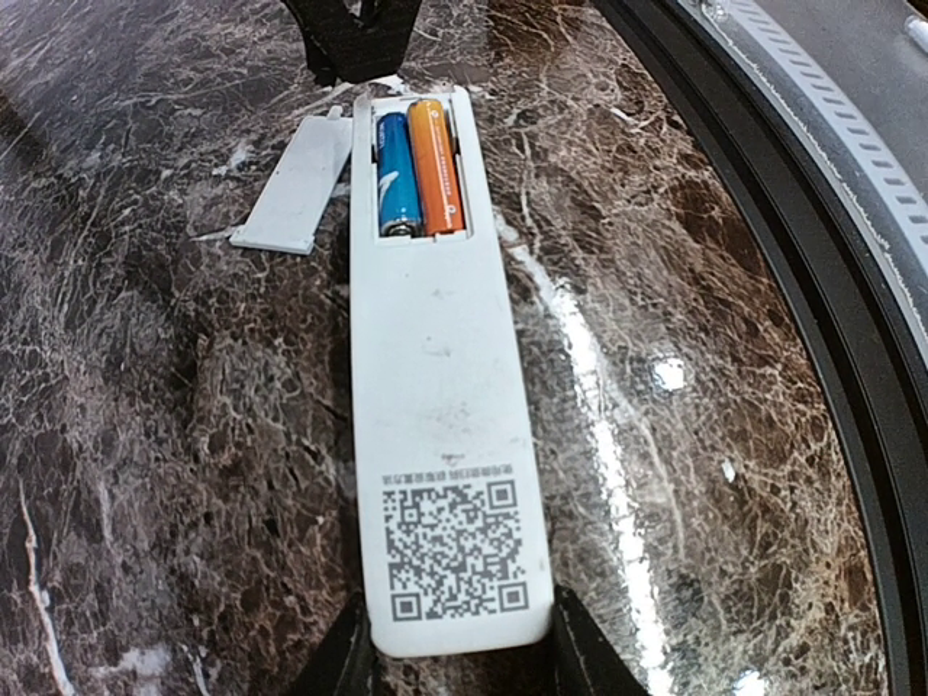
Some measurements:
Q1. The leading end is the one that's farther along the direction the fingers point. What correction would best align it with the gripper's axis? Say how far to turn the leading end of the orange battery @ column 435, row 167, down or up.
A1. turn it 49° down

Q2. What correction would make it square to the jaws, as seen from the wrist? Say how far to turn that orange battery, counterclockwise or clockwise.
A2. turn it 10° clockwise

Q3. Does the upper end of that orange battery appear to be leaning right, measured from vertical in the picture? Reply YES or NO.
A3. NO

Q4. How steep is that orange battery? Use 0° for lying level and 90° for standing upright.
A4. 8°

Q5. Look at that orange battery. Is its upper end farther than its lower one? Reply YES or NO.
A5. YES

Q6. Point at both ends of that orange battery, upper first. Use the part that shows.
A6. column 424, row 100 and column 446, row 233

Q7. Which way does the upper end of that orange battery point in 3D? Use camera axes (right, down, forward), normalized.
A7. x=-0.15, y=-0.94, z=0.29

